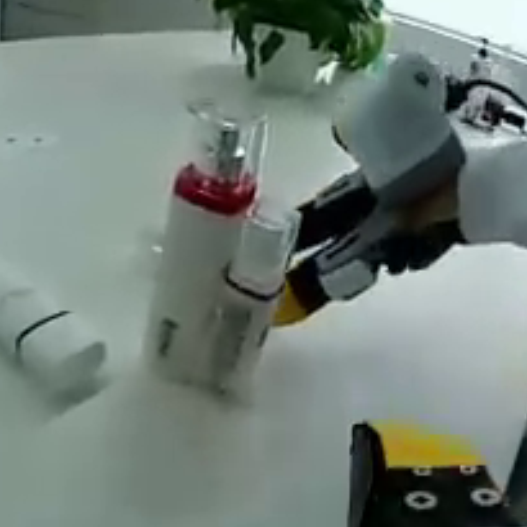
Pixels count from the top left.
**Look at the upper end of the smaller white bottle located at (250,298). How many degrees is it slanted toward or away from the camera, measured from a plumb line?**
away by 2°

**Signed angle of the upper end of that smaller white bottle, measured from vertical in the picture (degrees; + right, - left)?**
16

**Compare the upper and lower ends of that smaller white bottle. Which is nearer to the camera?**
upper

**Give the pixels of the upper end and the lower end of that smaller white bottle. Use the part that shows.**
(275,204) and (219,391)

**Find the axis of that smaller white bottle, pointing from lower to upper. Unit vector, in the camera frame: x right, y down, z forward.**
x=0.23, y=-0.85, z=-0.47

